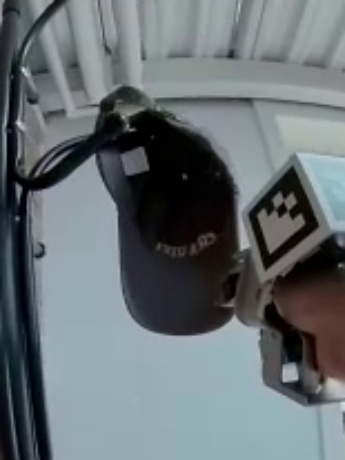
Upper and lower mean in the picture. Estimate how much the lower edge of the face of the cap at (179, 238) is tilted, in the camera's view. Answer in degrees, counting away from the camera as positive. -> -13
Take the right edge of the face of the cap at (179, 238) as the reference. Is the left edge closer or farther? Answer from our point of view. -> Farther.
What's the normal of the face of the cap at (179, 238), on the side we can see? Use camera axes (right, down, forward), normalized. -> x=-0.29, y=-0.23, z=-0.93
